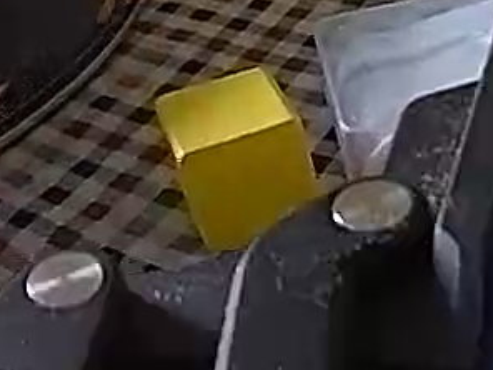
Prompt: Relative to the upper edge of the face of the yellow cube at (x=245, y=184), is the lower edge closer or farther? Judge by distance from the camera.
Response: farther

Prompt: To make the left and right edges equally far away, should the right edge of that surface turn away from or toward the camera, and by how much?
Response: turn it toward the camera by 15 degrees

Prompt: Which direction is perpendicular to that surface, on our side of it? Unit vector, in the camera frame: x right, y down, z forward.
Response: x=0.23, y=0.51, z=-0.83

